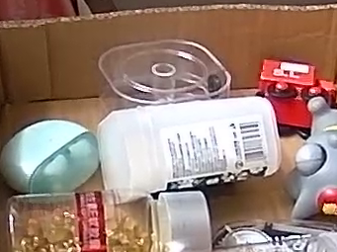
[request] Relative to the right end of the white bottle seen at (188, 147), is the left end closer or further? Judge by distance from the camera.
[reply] Closer
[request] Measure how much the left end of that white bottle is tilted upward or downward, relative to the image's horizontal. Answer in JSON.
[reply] {"direction": "down", "degrees": 9}
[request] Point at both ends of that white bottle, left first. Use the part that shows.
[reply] (98, 161) and (278, 134)
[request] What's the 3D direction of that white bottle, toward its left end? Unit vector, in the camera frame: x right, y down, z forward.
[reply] [-0.95, 0.14, -0.28]
